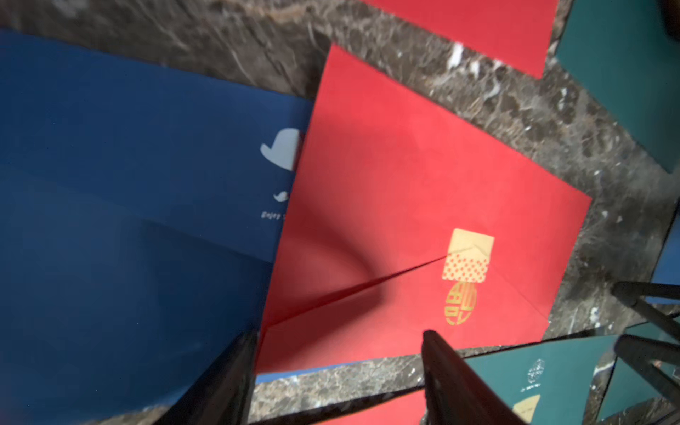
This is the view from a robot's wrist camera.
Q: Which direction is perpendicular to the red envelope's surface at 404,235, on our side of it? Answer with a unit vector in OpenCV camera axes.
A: [0.40, 0.21, -0.89]
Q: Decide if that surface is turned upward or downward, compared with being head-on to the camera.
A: Downward
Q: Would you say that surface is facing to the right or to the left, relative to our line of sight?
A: To the right
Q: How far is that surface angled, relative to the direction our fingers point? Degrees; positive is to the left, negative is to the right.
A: -23
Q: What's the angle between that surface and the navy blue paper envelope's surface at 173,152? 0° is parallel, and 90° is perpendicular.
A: 2 deg
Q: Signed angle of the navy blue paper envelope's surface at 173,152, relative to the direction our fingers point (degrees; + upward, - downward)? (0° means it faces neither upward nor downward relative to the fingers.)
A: 15
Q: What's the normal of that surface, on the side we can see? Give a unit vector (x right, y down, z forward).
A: [0.38, 0.22, -0.90]
